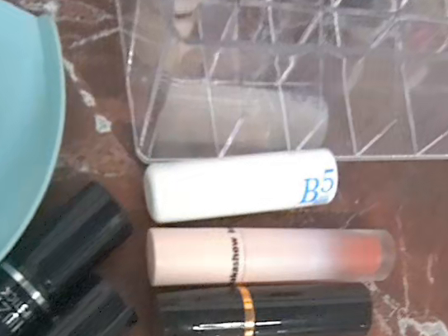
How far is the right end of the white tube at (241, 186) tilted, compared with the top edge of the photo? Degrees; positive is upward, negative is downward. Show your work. Ends: right (337, 174); left (145, 198)
Result: 7
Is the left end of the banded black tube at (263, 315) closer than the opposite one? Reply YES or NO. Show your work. Ends: left (154, 324); right (373, 307)
Axis, right to left (right, down, forward): [-0.96, 0.00, -0.27]
Result: YES
